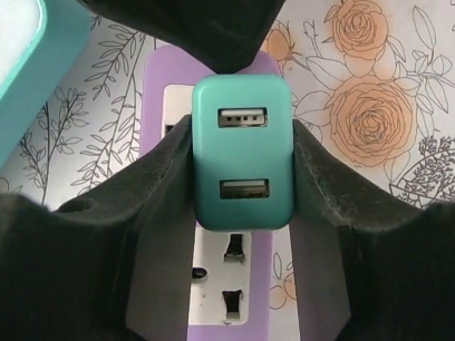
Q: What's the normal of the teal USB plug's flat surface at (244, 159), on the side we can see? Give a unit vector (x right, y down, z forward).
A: [-0.02, 0.16, -0.99]
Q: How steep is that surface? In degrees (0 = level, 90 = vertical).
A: 6°
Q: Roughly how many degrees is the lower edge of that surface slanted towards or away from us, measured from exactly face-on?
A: 8° away
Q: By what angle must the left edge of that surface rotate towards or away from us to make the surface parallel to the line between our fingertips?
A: Turn it 2° away from us
